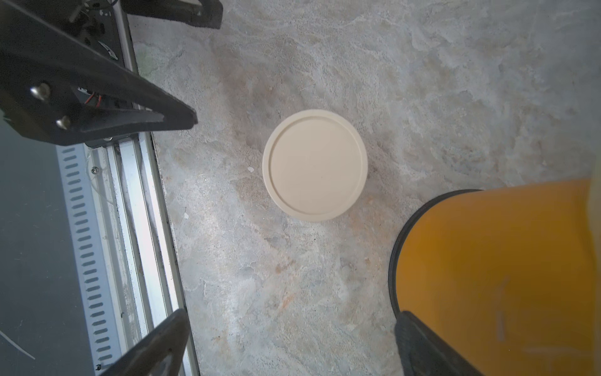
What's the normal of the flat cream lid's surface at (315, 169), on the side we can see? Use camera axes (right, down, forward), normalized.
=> [-0.02, -0.09, -1.00]
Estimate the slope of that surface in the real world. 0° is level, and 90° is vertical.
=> 4°.
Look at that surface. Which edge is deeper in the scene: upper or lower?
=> The upper edge.
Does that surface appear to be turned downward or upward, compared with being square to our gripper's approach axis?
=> Upward.
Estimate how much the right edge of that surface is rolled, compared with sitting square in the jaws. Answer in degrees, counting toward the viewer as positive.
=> 3
